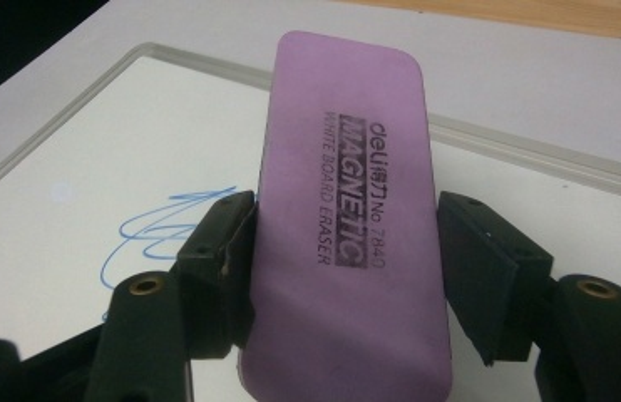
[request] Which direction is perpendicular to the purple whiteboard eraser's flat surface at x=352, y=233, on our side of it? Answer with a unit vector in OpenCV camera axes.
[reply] x=0.11, y=-0.38, z=-0.92
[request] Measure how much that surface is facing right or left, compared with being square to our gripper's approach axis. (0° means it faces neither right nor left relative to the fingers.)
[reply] Right by 7°.
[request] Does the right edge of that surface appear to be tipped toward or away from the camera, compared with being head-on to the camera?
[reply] Away from the camera.
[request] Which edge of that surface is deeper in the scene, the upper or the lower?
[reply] The upper edge.
